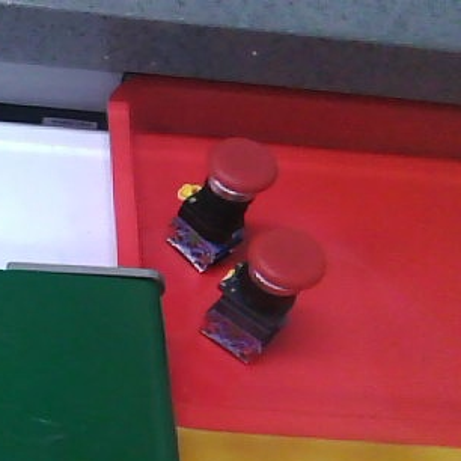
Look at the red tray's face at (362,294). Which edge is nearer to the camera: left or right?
Left
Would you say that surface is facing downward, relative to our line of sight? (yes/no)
No
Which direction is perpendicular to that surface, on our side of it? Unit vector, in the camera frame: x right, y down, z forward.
x=0.31, y=-0.63, z=-0.71
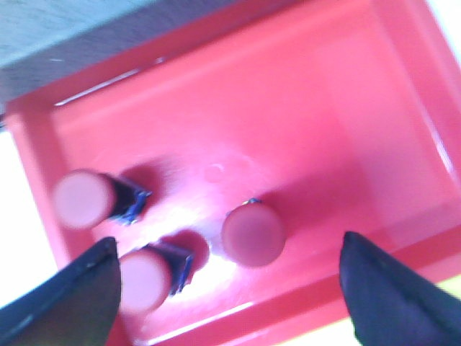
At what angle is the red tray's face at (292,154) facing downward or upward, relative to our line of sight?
Up by 7°
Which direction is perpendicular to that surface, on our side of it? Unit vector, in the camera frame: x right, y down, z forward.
x=-0.09, y=-0.07, z=-0.99
